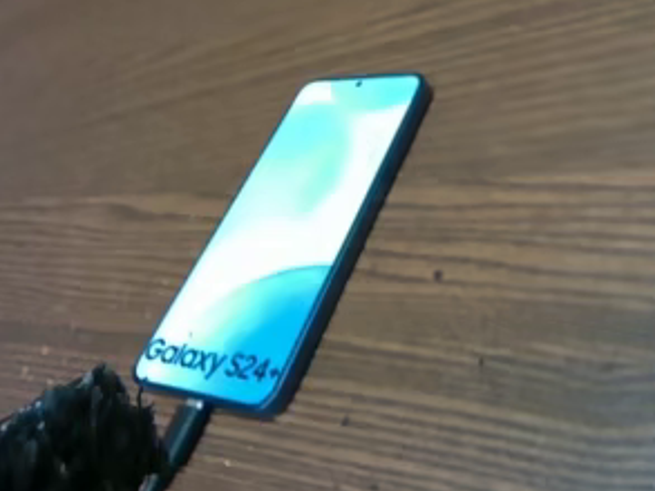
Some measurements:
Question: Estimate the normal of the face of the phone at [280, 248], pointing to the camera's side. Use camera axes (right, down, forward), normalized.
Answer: [-0.53, -0.53, -0.66]

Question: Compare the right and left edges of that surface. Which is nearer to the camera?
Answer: Right

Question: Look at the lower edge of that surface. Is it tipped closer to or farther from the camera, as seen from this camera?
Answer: Closer

